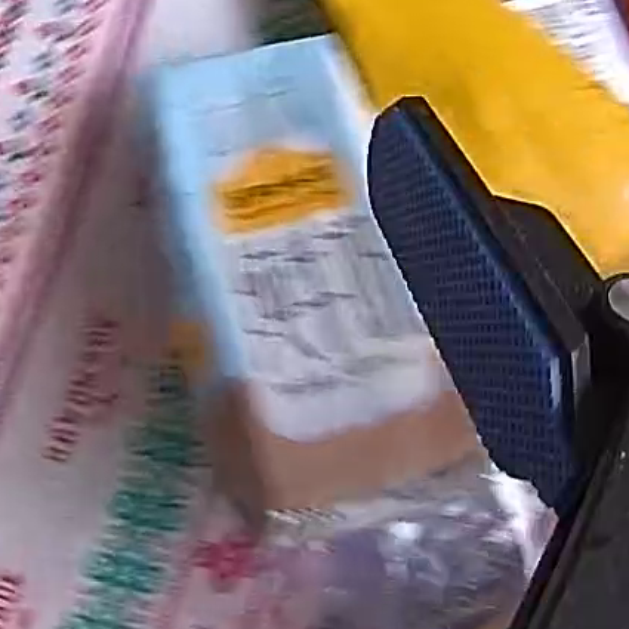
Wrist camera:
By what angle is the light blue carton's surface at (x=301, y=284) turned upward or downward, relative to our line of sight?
33 deg upward
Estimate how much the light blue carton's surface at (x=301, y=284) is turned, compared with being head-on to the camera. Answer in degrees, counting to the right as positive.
1
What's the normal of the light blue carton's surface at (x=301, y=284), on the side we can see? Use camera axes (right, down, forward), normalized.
(0.03, -0.51, -0.86)
